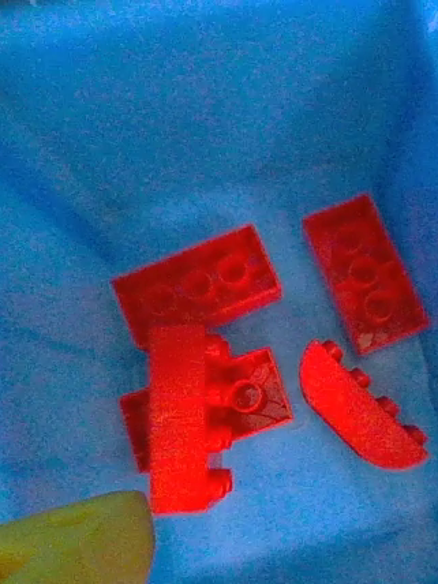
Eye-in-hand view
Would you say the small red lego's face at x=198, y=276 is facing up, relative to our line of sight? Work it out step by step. Normal (right, down, forward): (-0.09, -0.14, -0.99)
Result: yes
